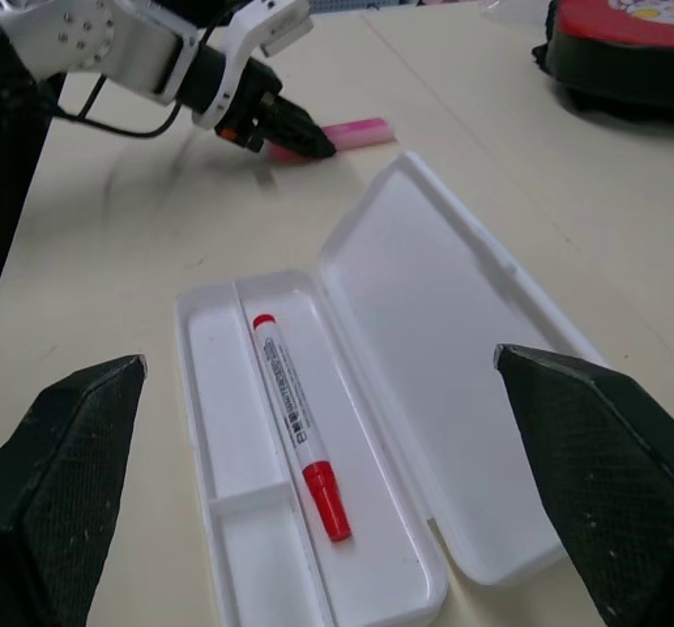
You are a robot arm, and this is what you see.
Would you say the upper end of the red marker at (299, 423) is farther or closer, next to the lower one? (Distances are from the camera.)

farther

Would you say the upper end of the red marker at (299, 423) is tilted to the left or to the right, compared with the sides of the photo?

to the left

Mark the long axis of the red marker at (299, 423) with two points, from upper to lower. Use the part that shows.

(257, 316) and (343, 539)

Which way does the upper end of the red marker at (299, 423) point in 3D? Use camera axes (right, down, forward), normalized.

(-0.37, -0.70, 0.61)

